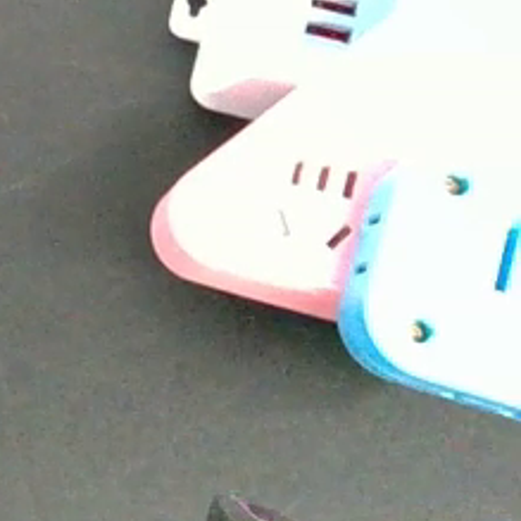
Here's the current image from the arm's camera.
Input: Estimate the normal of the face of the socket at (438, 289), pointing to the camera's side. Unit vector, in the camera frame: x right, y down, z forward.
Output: x=0.21, y=-0.16, z=-0.96
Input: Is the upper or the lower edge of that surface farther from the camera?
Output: The upper edge
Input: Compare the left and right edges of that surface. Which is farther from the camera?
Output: The right edge
